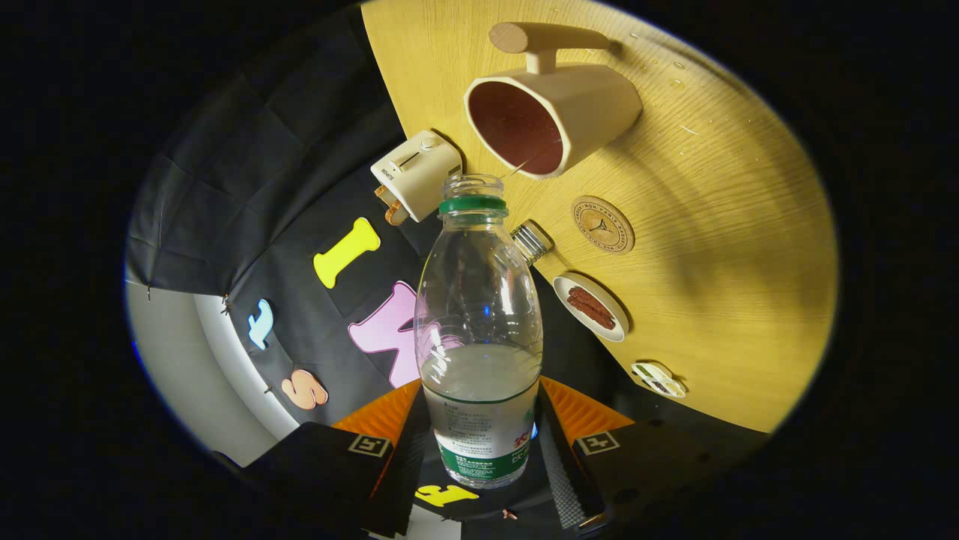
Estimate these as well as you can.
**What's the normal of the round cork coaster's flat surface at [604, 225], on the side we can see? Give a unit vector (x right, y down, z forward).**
x=-0.75, y=0.66, z=-0.06

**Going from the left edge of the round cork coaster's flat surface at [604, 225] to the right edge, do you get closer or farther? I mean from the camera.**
closer

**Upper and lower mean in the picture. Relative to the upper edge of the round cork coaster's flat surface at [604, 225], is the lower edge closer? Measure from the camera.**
no

